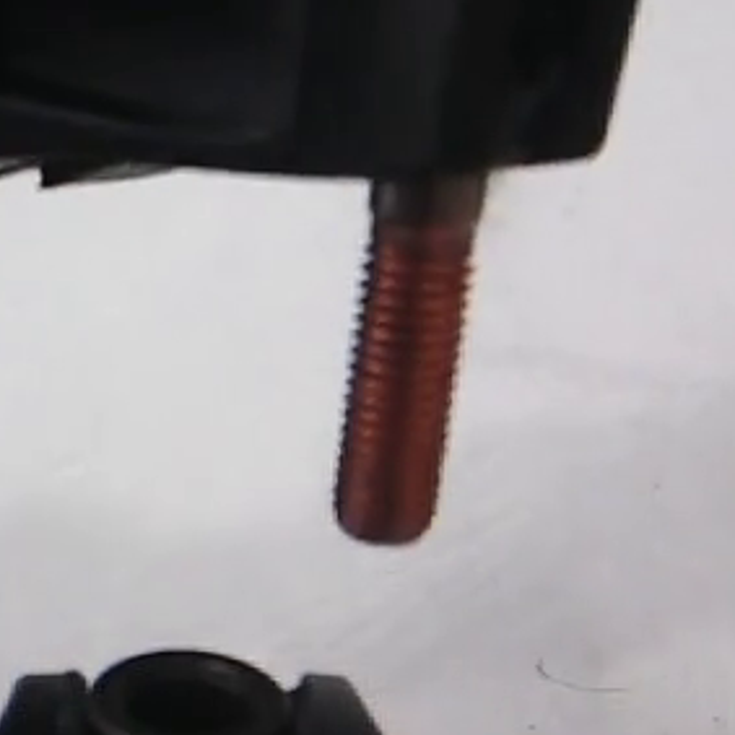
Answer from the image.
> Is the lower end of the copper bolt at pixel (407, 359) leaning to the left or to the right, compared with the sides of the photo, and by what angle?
To the left by 8 degrees.
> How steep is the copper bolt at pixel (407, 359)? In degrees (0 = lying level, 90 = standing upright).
51 degrees.
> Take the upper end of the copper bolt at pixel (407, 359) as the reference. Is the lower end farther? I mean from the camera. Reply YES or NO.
YES
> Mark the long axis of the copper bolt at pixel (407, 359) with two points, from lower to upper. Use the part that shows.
(383, 544) and (432, 169)
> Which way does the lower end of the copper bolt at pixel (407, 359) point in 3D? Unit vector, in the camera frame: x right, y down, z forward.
x=-0.11, y=0.94, z=0.33
